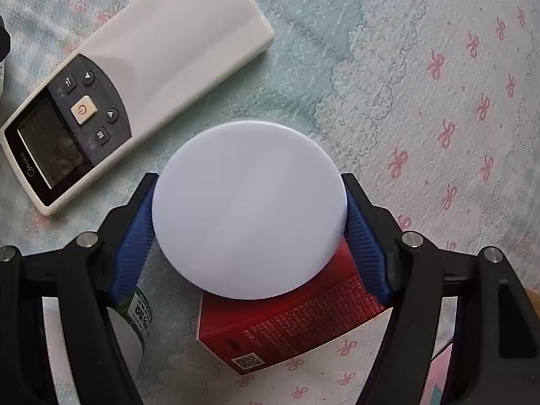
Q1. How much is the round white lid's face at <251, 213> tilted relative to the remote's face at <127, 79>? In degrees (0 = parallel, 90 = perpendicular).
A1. 1 degree.

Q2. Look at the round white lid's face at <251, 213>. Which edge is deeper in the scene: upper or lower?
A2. The lower edge.

